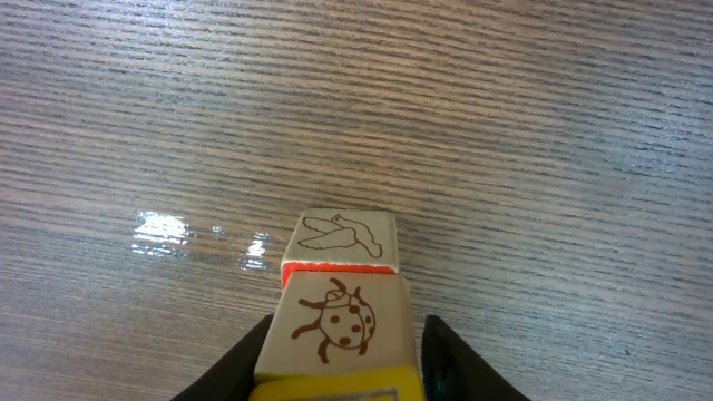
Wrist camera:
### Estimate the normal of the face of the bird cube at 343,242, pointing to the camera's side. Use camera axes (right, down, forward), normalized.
[0.05, -0.89, -0.44]

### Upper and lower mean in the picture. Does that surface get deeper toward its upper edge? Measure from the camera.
Yep

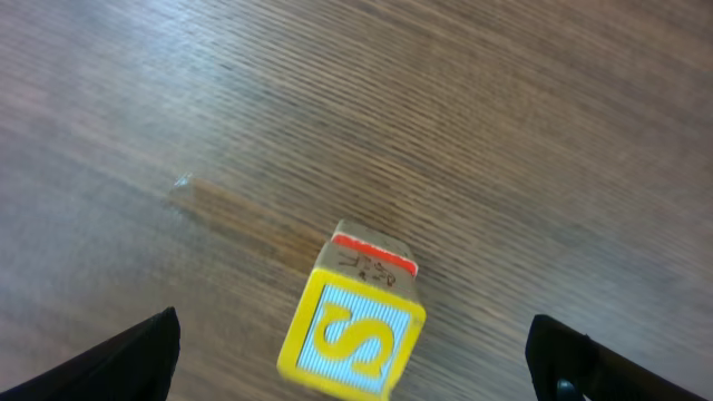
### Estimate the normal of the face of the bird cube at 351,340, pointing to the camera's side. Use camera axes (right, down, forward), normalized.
[-0.03, 0.10, -0.99]

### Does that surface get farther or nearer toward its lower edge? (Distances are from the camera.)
Farther

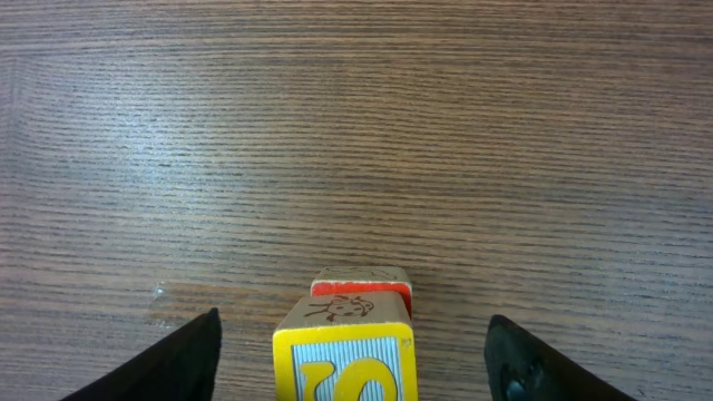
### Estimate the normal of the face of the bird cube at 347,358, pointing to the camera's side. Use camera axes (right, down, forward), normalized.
[-0.05, -0.04, -1.00]

